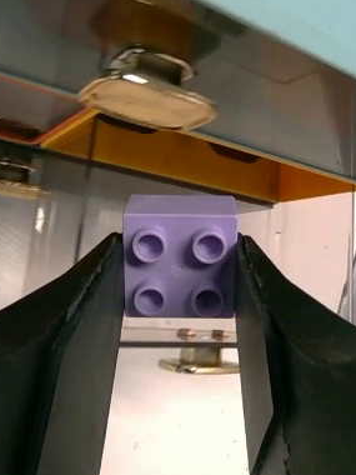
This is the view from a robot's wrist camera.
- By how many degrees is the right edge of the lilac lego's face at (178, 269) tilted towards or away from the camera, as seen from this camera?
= Towards by 1 deg
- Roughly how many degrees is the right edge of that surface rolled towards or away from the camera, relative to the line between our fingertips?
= Away by 2 deg
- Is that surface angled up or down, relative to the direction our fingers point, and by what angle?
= Up by 41 deg
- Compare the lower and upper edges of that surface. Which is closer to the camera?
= Upper
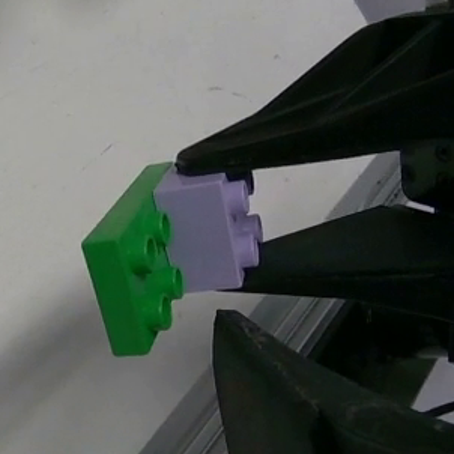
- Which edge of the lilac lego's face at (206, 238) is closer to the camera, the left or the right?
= Right
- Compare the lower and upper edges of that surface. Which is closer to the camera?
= Upper
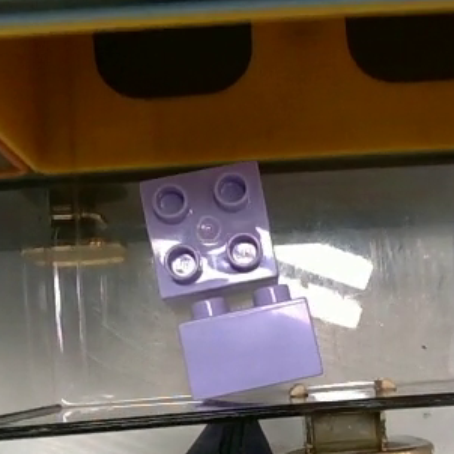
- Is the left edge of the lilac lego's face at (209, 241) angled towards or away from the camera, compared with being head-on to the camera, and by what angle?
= Away by 4 deg
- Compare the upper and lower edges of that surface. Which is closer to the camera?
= Lower
